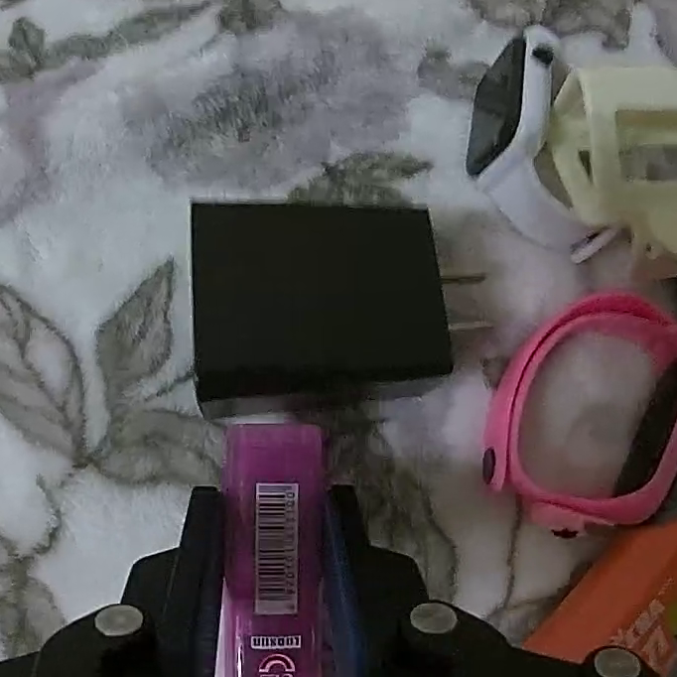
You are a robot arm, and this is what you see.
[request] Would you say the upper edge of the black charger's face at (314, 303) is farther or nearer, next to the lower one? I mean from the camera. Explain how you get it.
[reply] Normal (right, down, forward): x=0.19, y=-0.27, z=-0.94
Result: farther
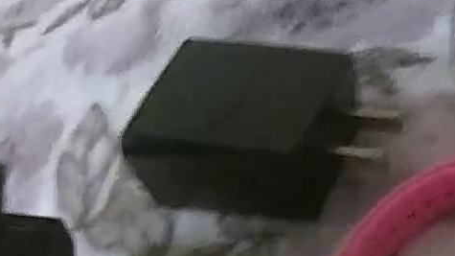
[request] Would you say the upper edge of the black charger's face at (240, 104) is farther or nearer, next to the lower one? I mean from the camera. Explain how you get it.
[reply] Normal (right, down, forward): x=-0.30, y=-0.65, z=-0.70
Result: farther
